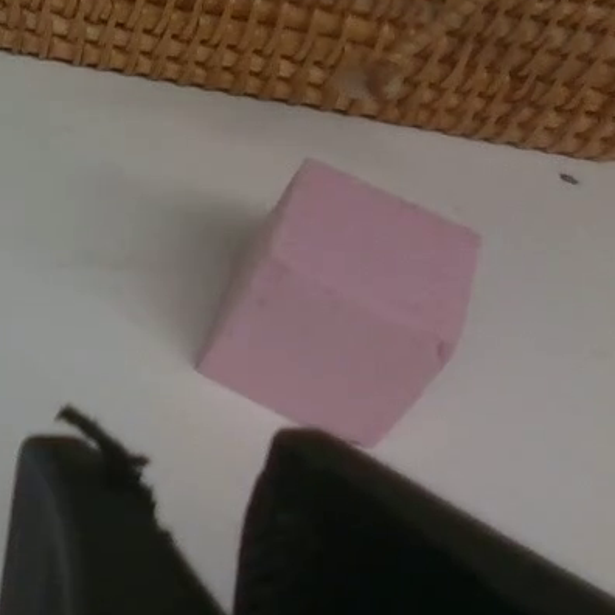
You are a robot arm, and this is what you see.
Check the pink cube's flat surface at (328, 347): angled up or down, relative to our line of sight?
Down.
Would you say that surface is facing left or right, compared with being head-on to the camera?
Left.
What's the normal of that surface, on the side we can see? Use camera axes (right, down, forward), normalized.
(-0.17, 0.61, -0.78)
